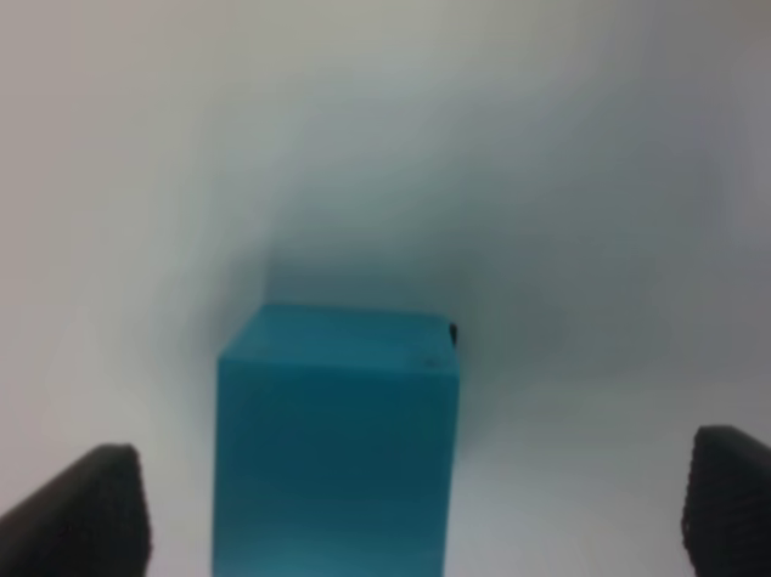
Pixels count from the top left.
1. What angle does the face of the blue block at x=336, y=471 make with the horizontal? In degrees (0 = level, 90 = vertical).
2 degrees
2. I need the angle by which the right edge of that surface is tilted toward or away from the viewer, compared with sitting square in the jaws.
1 degree toward
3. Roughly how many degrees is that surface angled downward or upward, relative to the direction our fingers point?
15 degrees up
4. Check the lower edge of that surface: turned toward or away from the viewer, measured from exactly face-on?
away
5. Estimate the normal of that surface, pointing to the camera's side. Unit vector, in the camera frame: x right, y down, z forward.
[0.03, 0.14, -0.99]
